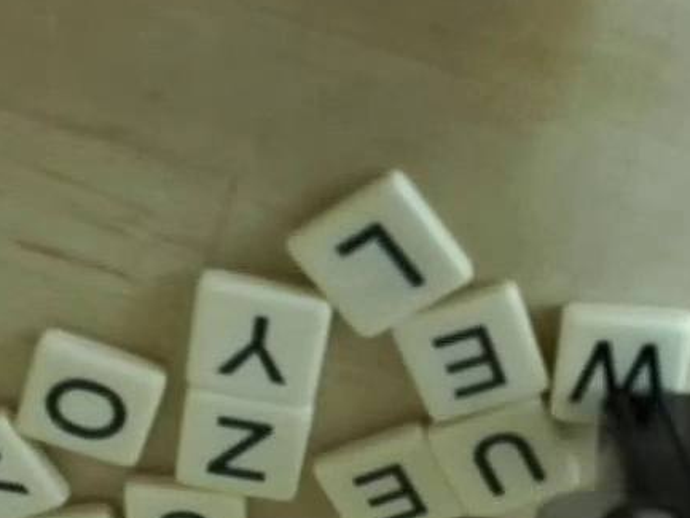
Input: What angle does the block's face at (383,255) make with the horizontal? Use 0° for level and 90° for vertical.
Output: 2°
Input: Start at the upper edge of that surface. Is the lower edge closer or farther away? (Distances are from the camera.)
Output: farther away
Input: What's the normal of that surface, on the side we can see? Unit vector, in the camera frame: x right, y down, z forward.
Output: (-0.09, 0.48, -0.87)
